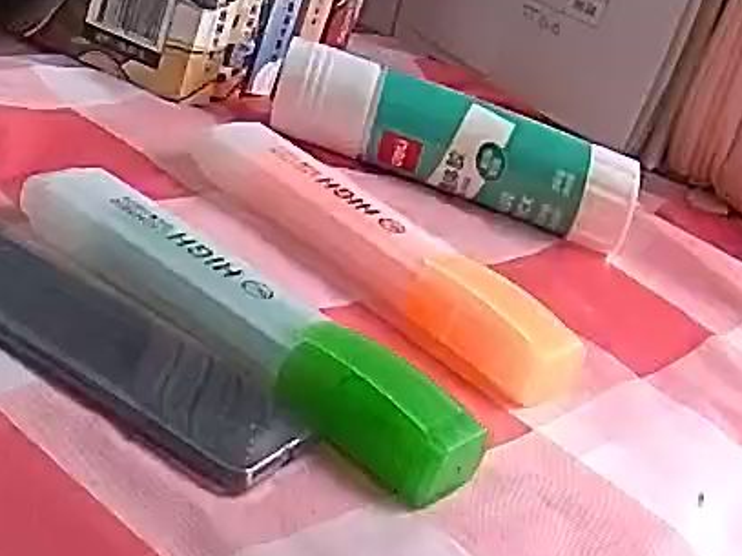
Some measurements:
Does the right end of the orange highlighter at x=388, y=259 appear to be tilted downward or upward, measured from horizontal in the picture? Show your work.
Ends: right x=567, y=394; left x=202, y=133
Result: down
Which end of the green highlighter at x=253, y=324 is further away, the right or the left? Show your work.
Ends: right x=468, y=480; left x=30, y=176
Axis, left to right (right, down, forward): [0.77, 0.46, -0.44]
Result: left
